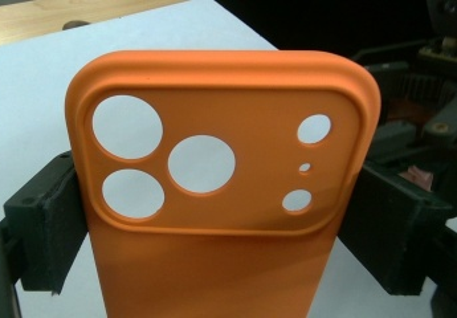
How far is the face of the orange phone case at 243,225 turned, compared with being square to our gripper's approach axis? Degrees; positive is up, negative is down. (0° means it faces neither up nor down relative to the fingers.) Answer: -9
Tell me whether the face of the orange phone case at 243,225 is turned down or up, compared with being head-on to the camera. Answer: down
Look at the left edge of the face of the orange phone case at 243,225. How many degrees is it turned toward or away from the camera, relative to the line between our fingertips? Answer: away by 2 deg
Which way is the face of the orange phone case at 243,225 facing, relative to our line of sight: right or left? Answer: right
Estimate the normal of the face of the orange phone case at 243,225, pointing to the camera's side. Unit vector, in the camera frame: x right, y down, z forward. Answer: (0.13, 0.44, -0.89)
